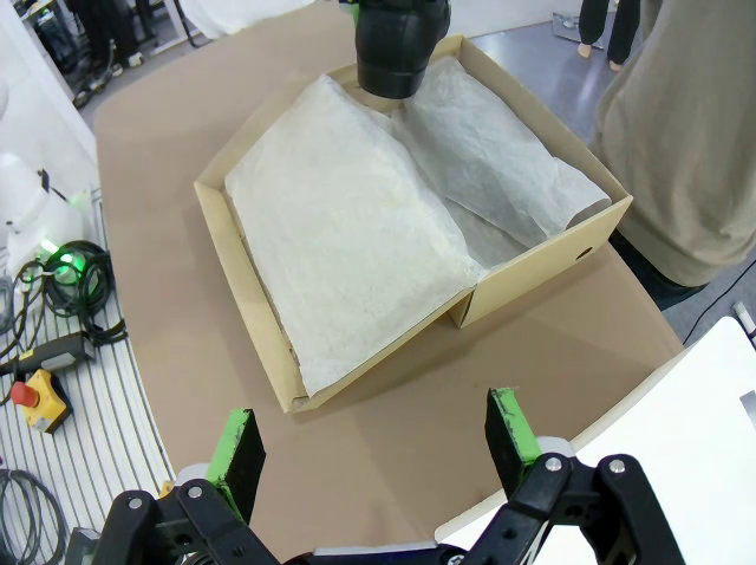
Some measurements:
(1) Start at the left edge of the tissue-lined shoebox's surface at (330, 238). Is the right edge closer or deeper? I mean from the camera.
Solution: closer
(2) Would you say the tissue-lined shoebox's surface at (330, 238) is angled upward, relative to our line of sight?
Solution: yes
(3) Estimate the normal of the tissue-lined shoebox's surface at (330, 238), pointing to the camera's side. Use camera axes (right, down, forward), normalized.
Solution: (-0.55, -0.09, -0.83)
